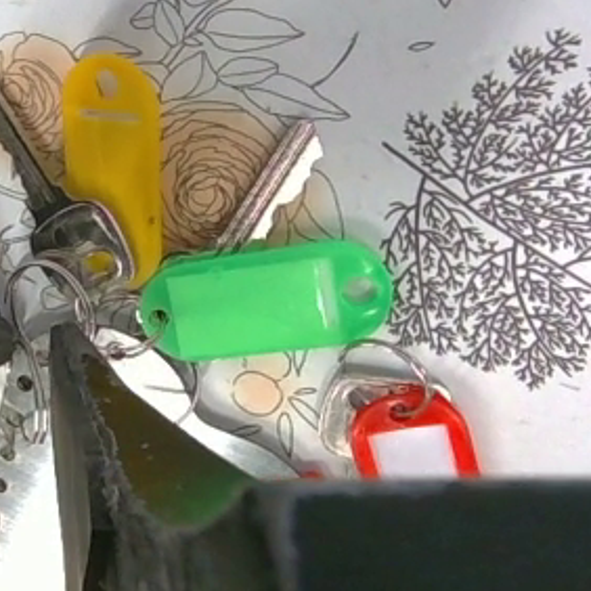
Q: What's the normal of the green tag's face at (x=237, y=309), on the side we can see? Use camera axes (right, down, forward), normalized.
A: (-0.01, 0.32, -0.95)
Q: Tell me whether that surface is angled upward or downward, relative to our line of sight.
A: downward
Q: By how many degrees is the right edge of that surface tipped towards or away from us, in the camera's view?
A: 4 deg towards us
